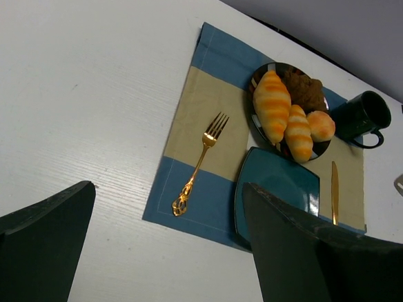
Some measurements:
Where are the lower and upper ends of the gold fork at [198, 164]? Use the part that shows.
[175, 215] and [222, 113]
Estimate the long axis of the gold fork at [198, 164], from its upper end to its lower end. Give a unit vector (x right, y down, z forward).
(-0.37, 0.82, -0.44)
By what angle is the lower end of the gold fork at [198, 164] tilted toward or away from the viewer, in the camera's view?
24 deg toward.
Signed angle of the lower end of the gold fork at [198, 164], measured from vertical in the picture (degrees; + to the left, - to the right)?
24
